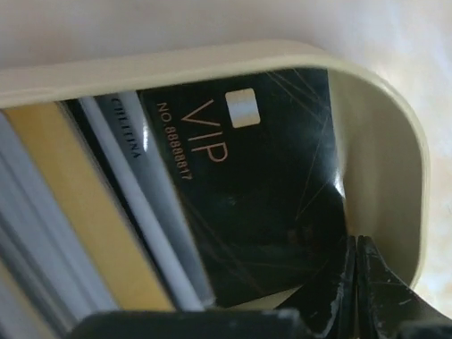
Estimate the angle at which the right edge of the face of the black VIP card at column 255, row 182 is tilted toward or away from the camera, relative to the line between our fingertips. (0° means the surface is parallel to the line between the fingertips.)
20° away from the camera
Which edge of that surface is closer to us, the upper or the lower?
the upper edge
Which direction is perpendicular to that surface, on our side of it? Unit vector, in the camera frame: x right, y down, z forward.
(0.05, 0.35, -0.94)
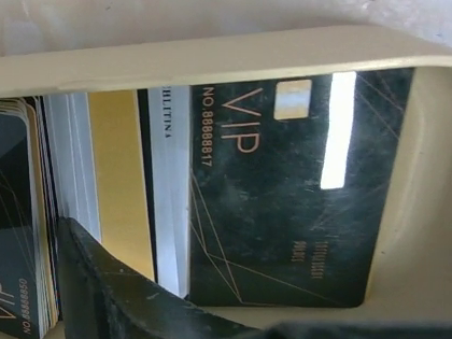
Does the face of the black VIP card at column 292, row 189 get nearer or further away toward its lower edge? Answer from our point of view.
further away
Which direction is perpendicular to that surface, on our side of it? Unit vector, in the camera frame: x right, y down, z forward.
(0.23, 0.46, -0.86)
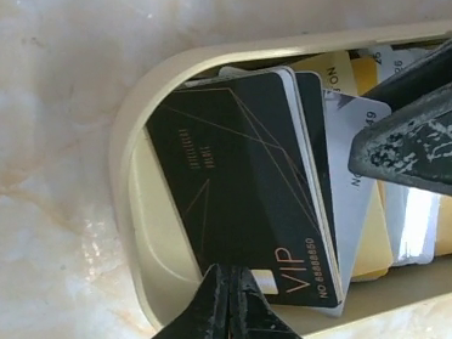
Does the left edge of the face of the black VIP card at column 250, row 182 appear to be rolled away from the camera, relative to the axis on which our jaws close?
yes
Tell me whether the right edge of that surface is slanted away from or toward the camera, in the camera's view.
toward the camera
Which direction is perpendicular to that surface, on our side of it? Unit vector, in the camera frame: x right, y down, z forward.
(-0.46, 0.42, -0.78)
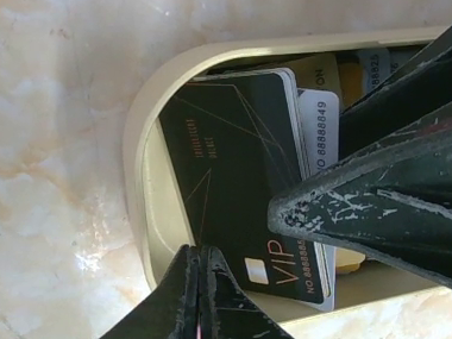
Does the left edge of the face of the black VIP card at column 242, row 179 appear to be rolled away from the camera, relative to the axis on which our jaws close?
yes
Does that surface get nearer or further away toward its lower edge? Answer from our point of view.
further away
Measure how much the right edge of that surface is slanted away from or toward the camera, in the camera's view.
33° toward the camera
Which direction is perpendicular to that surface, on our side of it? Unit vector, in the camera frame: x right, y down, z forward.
(-0.51, 0.43, -0.74)
